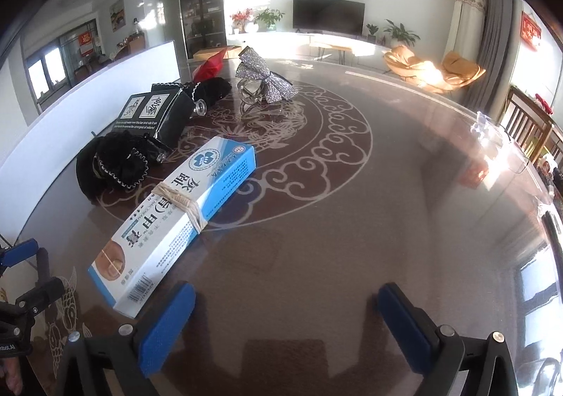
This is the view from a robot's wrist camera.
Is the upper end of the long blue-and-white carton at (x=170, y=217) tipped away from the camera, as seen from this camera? Yep.
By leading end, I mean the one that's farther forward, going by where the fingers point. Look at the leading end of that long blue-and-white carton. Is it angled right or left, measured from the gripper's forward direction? Right.
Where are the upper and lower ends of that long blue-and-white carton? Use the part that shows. (x=247, y=141) and (x=105, y=303)
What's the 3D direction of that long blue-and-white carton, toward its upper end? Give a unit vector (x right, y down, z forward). (0.49, -0.67, 0.56)
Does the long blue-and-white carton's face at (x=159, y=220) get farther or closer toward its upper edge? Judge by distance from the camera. Farther.
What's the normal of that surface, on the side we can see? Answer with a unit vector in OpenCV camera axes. (-0.03, -0.66, -0.75)
